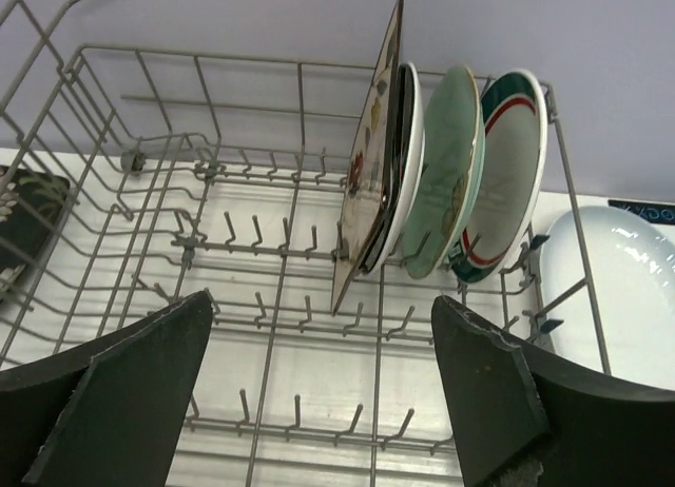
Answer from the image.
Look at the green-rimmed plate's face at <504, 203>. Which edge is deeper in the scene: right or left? The left edge.
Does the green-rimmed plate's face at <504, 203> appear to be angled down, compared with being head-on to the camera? No.
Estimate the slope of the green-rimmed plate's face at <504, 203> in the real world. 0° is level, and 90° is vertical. 79°.
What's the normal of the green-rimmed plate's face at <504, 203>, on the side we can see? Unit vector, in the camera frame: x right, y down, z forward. [-0.96, -0.25, -0.10]
